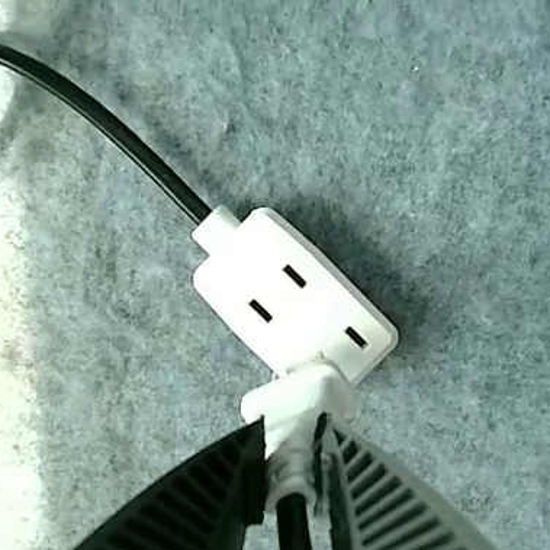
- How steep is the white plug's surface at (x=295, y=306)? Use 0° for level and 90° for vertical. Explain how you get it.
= Normal (right, down, forward): x=-0.17, y=0.21, z=-0.96
Up: x=-0.17, y=0.27, z=-0.95
Result: 3 deg
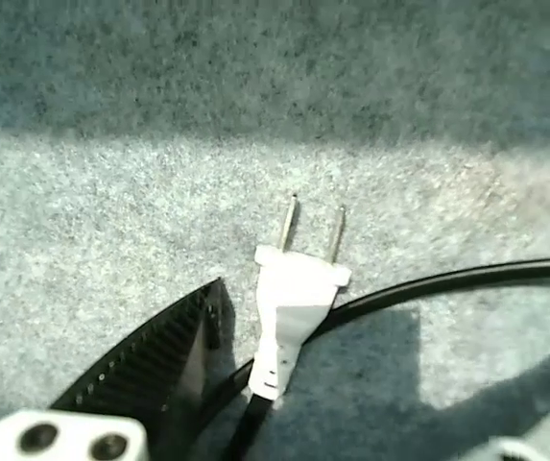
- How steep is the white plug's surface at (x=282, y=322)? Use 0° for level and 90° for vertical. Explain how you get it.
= Normal (right, down, forward): x=-0.07, y=0.09, z=-0.99
Up: x=-0.07, y=0.10, z=-0.99
Result: 1 deg
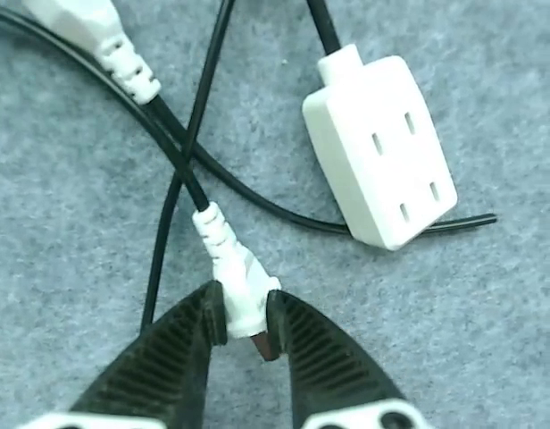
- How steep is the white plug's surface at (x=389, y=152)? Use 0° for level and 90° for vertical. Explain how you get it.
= Normal (right, down, forward): x=0.28, y=0.15, z=-0.95
Up: x=0.20, y=0.29, z=-0.94
Result: 9 deg
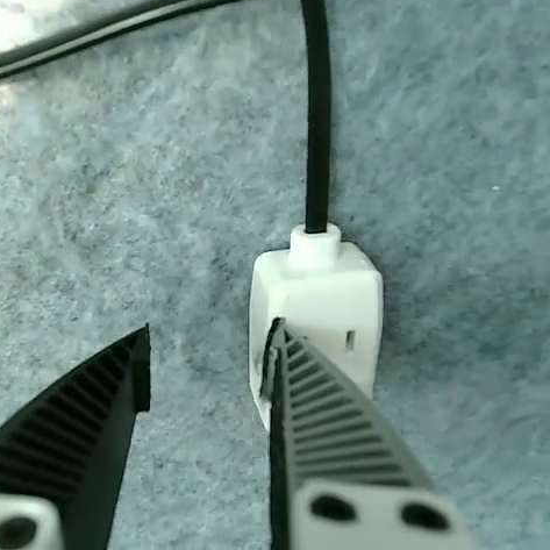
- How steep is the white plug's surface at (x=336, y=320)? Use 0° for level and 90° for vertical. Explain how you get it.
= Normal (right, down, forward): x=0.17, y=0.37, z=-0.91
Up: x=0.18, y=0.55, z=-0.82
Result: 12 deg
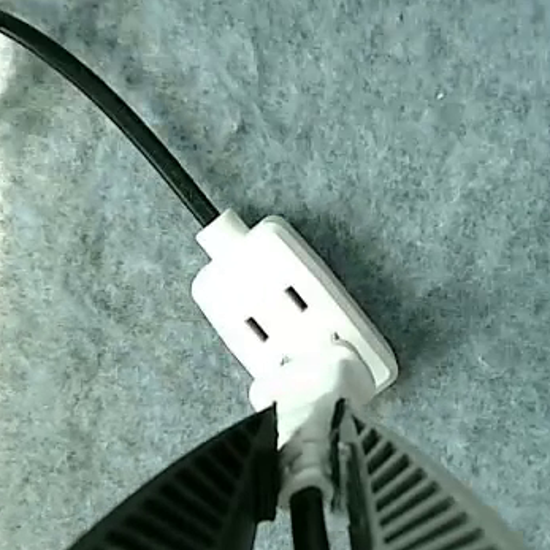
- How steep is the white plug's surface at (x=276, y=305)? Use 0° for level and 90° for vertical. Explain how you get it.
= Normal (right, down, forward): x=-0.30, y=0.15, z=-0.94
Up: x=-0.19, y=0.28, z=-0.94
Result: 10 deg
